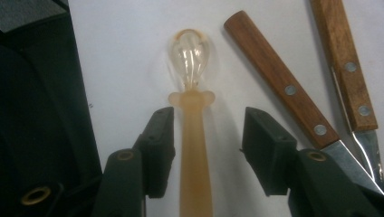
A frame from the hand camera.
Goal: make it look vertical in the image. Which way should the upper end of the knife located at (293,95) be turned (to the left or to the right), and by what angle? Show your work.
Ends: upper (231,16); lower (372,197)
Result: Turn it right by 38 deg
